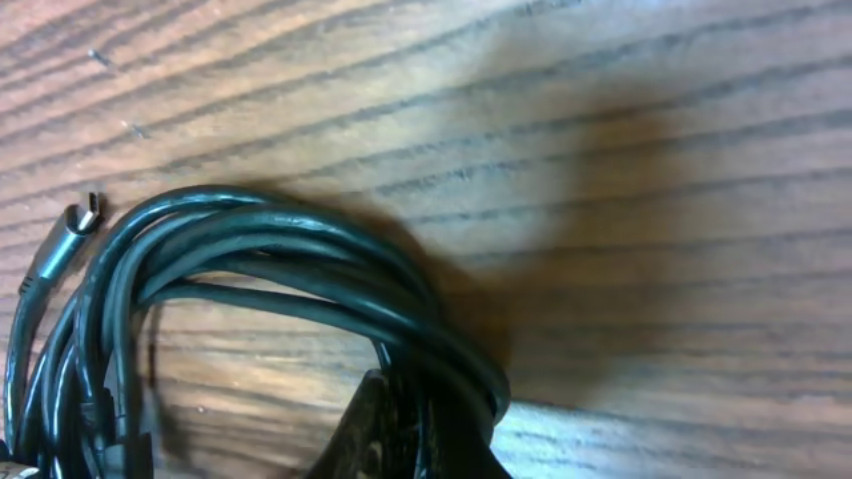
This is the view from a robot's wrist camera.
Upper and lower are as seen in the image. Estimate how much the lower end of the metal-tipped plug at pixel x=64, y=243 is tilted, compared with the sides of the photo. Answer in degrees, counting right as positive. -35
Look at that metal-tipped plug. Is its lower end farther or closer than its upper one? farther
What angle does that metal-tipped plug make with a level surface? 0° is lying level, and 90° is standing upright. 5°
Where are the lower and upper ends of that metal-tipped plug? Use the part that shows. x=27, y=295 and x=98, y=194
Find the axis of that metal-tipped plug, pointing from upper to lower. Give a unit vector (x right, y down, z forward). x=-0.70, y=0.66, z=0.28
